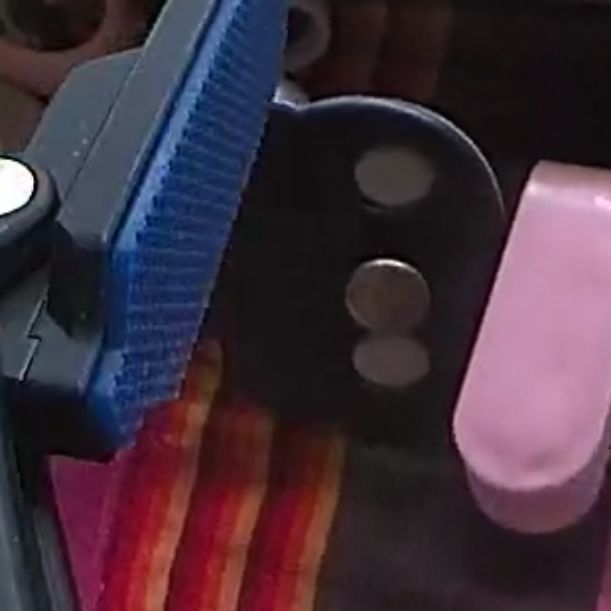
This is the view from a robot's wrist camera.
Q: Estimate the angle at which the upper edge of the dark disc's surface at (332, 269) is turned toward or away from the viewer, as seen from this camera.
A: toward the viewer by 20 deg
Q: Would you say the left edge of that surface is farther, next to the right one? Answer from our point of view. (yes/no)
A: yes
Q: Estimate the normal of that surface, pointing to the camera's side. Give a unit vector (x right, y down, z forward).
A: (-0.26, 0.35, -0.90)
